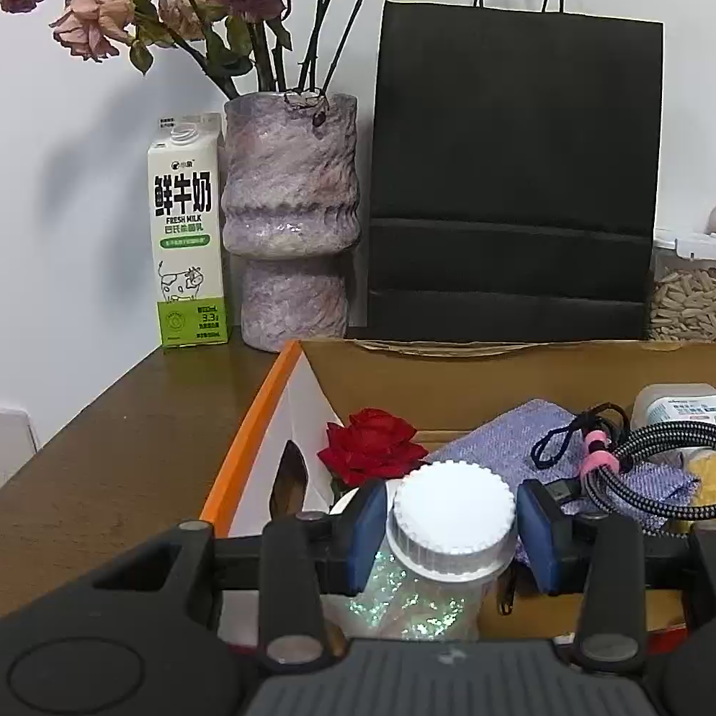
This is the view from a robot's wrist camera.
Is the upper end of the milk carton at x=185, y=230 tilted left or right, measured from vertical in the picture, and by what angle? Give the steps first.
Ends: upper x=182, y=116; lower x=195, y=345
Result: left by 3 degrees

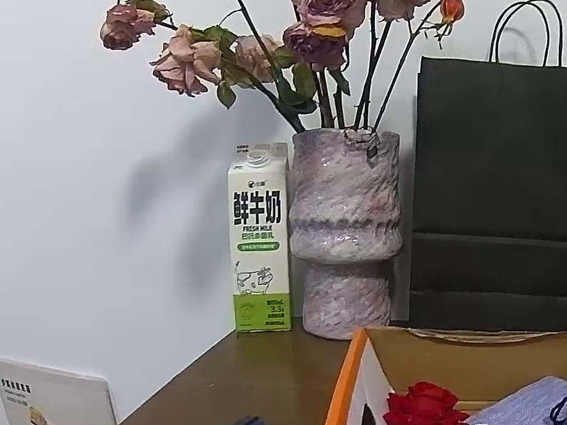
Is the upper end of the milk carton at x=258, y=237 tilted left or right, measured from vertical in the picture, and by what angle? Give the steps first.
Ends: upper x=258, y=143; lower x=262, y=331
Result: left by 1 degree

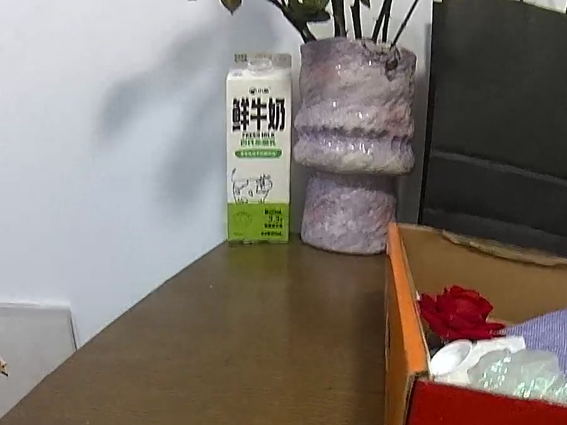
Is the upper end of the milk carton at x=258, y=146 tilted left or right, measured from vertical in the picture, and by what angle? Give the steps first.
Ends: upper x=258, y=53; lower x=260, y=241
Result: left by 1 degree

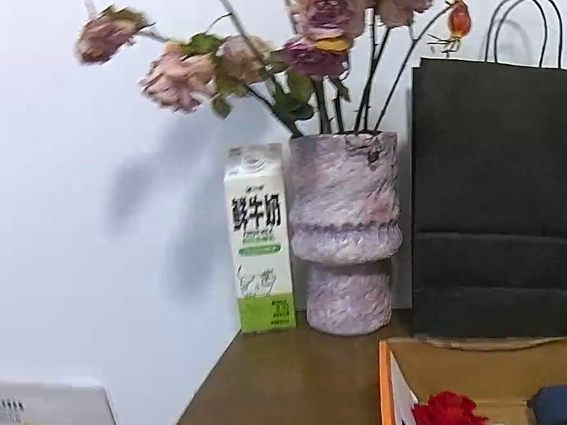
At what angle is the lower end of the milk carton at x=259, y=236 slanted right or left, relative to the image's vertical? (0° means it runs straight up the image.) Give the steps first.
Ends: lower x=271, y=329; upper x=250, y=144
Result: right by 6 degrees

